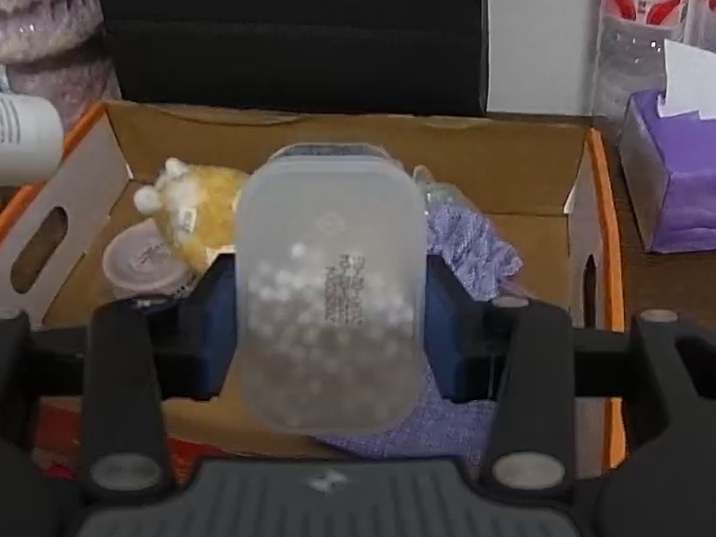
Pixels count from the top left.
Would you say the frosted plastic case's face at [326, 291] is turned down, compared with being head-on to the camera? Yes
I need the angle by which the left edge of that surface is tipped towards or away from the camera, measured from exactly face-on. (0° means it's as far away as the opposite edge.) 0 degrees
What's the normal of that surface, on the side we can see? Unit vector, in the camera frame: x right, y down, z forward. (0.04, 0.16, -0.99)
